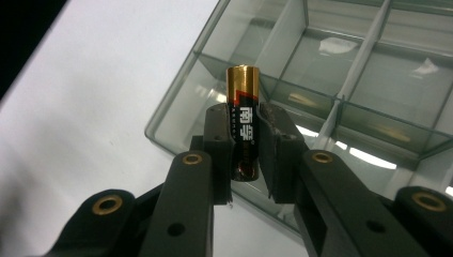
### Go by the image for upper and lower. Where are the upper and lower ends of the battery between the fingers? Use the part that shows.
column 241, row 65 and column 247, row 180

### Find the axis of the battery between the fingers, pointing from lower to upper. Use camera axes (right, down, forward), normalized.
(-0.07, -0.97, -0.23)

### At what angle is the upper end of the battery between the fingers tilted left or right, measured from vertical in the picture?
3° left

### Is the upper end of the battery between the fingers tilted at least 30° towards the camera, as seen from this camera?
no

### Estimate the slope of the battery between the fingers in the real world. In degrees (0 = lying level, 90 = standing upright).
31°

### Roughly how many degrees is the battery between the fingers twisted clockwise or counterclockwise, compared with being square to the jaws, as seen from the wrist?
4° counterclockwise

